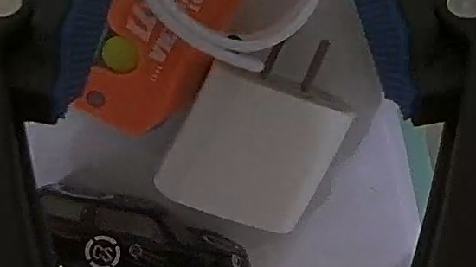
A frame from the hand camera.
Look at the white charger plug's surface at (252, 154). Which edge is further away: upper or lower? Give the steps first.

Normal (right, down, forward): x=0.02, y=0.34, z=-0.94
Result: lower

